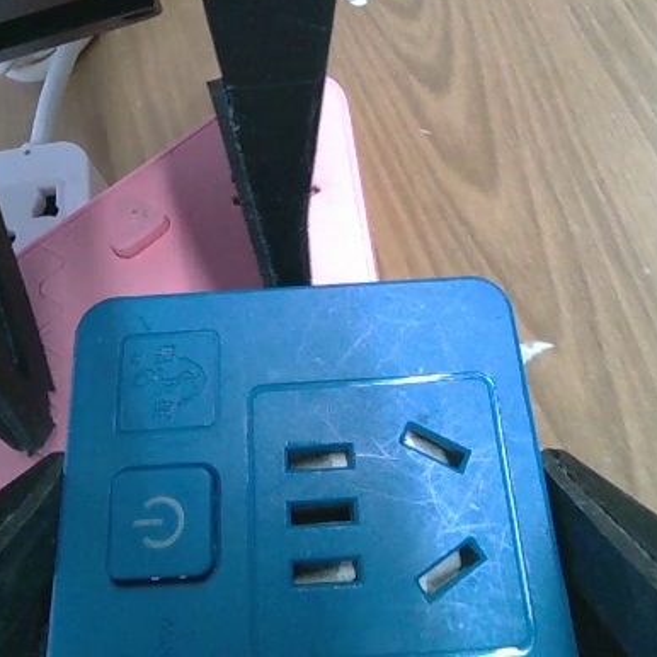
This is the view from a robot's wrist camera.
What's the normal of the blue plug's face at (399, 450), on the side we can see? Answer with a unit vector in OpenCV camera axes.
[0.01, -0.30, -0.95]
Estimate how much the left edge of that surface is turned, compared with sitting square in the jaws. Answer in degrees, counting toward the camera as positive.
0
